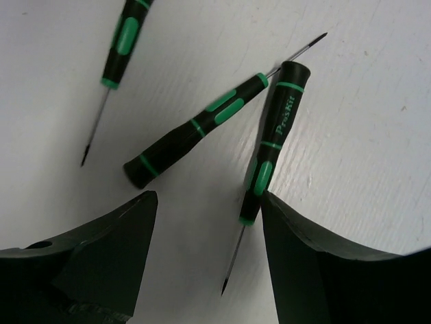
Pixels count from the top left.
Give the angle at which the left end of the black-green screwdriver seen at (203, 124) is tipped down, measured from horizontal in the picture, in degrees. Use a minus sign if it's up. 37
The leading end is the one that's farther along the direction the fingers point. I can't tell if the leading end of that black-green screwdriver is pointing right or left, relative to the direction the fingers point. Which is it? right
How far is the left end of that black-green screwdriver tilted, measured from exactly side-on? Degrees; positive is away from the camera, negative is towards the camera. -9
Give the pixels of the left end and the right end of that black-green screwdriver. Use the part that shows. (129, 179) and (279, 67)
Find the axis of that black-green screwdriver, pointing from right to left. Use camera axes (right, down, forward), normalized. [-0.79, 0.61, -0.09]
